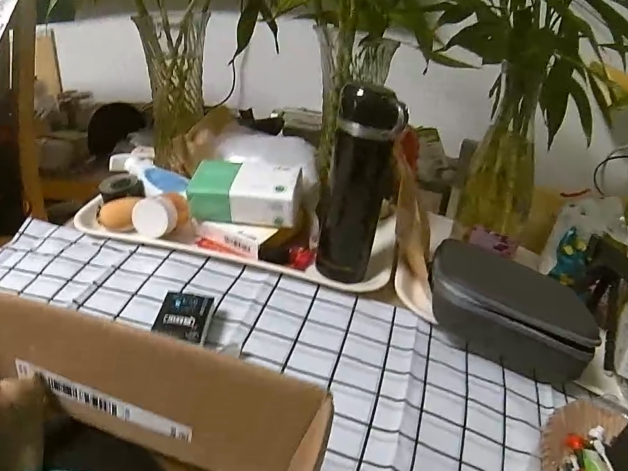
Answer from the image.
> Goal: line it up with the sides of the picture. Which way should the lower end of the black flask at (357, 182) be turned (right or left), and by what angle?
Turn it 11 degrees right.
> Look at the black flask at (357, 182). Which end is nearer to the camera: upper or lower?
The upper end.
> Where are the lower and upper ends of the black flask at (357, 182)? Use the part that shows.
(335, 280) and (374, 84)
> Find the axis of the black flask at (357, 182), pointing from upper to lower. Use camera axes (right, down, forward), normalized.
[-0.17, 0.86, 0.49]
